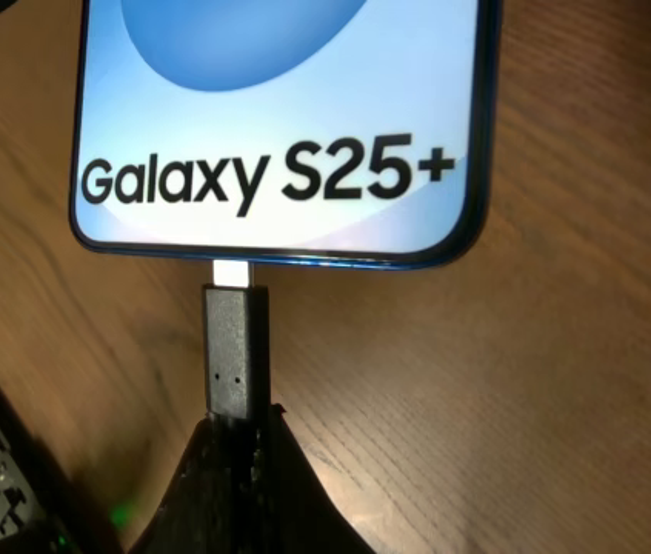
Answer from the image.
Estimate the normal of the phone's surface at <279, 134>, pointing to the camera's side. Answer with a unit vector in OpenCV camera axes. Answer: x=-0.30, y=-0.03, z=-0.95
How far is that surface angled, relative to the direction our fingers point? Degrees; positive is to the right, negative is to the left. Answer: -31
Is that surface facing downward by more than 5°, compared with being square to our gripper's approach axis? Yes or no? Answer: No.
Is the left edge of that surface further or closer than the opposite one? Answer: Further.
